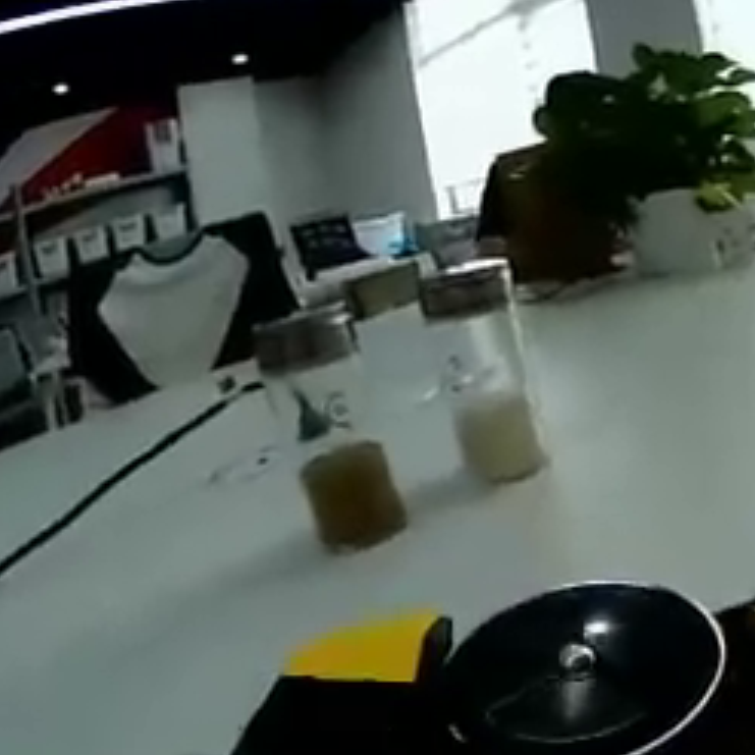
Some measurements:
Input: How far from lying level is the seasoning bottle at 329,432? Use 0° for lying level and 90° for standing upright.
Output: 89 degrees.
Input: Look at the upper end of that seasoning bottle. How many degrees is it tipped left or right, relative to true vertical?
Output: Left by 1 degree.
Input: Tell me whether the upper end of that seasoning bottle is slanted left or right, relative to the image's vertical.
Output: Left.
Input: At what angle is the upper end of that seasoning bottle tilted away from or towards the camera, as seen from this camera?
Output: Towards by 15 degrees.
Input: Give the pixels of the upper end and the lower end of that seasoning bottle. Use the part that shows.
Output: 295,316 and 370,545
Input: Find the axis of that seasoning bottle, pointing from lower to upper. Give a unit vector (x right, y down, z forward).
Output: [-0.27, -0.94, -0.20]
